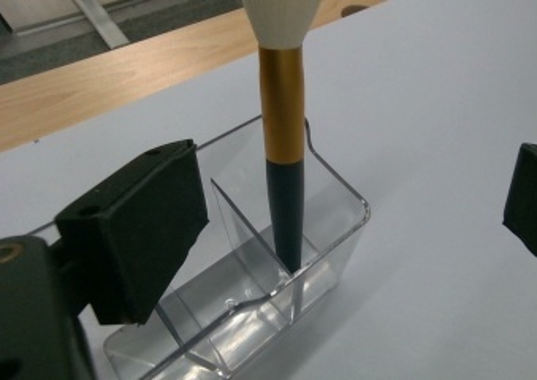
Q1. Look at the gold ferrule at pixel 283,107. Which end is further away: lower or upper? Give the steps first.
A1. Ends: lower 285,163; upper 280,48
Axis, upper to lower (right, down, forward): x=0.07, y=0.83, z=0.55
Result: the lower end

